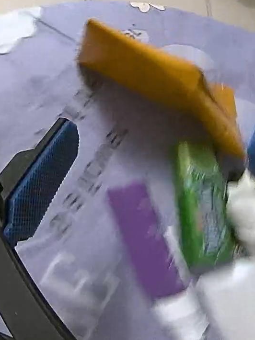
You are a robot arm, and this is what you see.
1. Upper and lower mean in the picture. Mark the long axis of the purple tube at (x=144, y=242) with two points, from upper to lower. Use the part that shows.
(x=124, y=184) and (x=167, y=297)
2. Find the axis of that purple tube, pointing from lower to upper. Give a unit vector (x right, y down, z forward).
[-0.27, -0.95, 0.15]
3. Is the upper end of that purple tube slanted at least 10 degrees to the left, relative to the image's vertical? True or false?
true
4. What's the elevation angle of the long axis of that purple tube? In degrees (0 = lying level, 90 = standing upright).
1 degree
